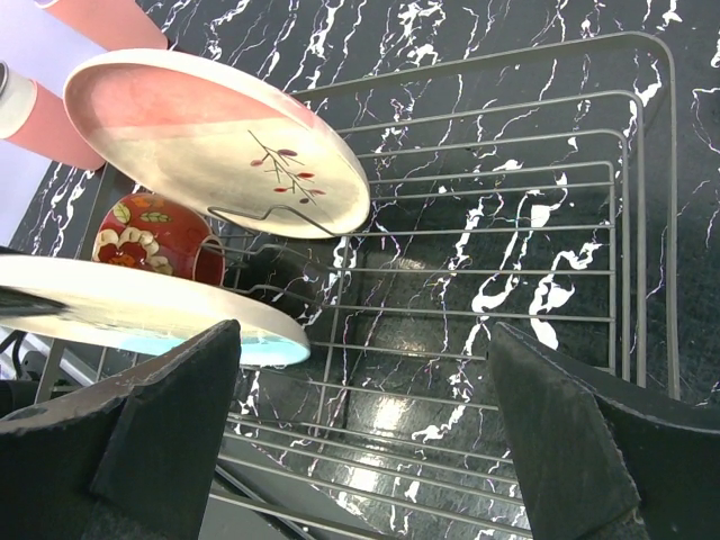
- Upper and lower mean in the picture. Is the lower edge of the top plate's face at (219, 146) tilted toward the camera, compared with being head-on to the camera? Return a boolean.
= false
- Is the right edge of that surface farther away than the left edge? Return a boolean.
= false
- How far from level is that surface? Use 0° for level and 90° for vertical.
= 81 deg
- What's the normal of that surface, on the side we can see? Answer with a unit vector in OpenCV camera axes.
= (-0.23, 0.90, -0.36)
